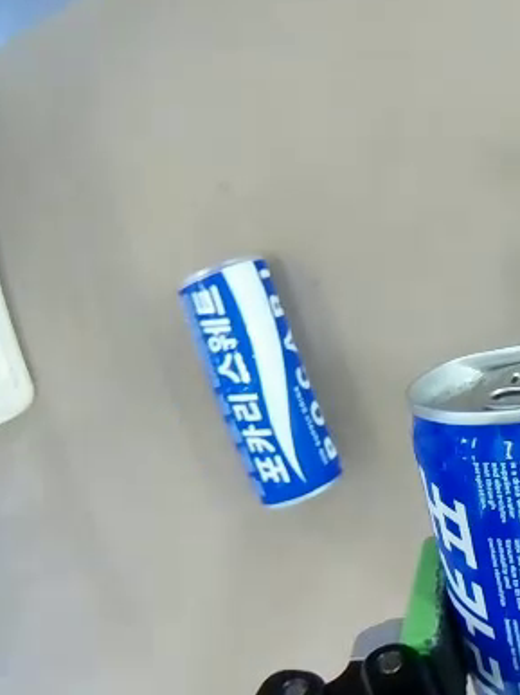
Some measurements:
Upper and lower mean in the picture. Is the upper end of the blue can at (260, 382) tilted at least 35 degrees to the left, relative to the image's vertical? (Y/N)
N
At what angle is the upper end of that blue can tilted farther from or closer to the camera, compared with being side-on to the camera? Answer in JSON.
{"direction": "closer", "degrees": 3}
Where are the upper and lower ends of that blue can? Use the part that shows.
(221, 264) and (305, 498)
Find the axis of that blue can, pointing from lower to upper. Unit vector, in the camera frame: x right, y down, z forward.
x=-0.34, y=-0.94, z=-0.01
